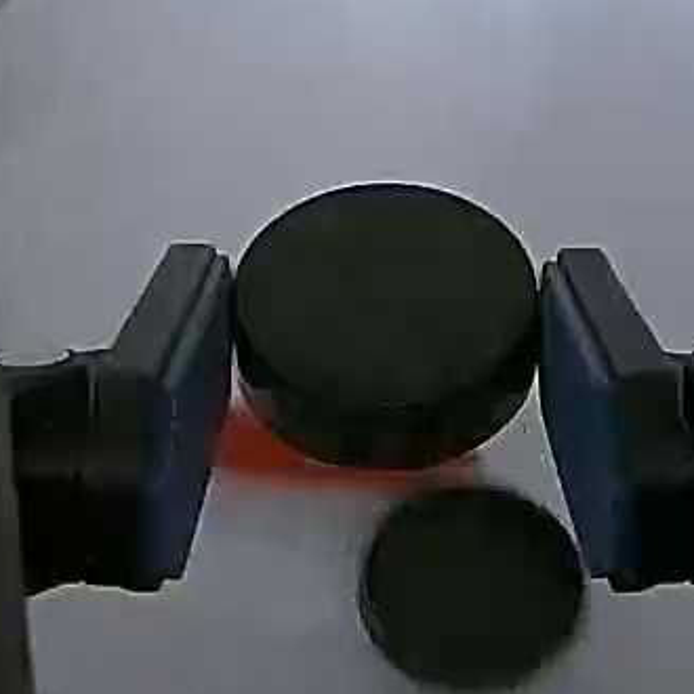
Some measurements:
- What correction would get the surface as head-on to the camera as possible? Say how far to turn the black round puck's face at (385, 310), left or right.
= Turn it 3 deg right.
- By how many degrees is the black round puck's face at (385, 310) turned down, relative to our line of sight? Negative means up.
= -42
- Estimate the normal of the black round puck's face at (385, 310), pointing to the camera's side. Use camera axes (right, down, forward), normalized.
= (-0.06, -0.65, -0.75)
